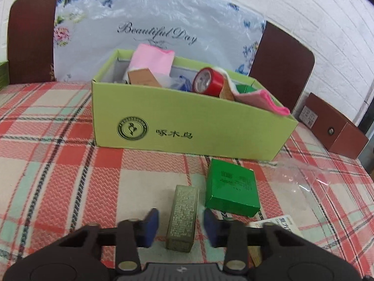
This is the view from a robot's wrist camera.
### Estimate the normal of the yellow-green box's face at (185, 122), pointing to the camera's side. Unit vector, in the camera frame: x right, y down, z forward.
x=0.16, y=0.65, z=-0.74

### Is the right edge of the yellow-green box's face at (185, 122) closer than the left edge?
No

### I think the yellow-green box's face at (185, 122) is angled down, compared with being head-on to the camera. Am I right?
Yes

